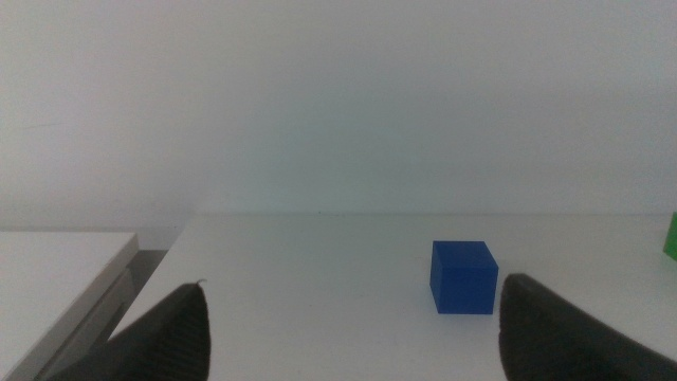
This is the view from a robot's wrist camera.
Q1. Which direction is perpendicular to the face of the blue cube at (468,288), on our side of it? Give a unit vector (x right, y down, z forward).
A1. [-0.05, 0.38, -0.92]

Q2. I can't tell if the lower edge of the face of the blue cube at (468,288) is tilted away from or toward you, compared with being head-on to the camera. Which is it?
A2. away

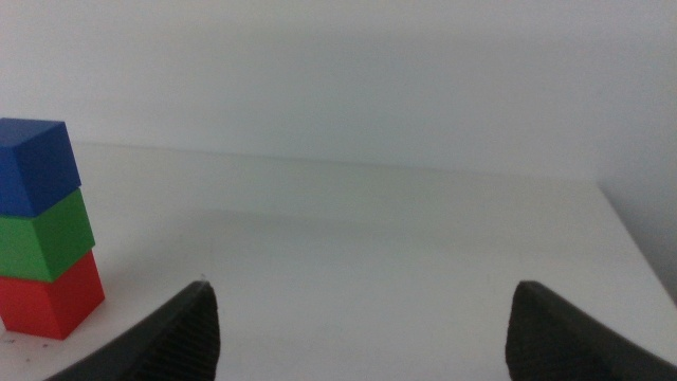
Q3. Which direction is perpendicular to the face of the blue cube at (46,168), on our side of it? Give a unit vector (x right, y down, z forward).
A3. [0.96, 0.14, -0.24]

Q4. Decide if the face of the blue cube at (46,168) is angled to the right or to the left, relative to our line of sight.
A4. right

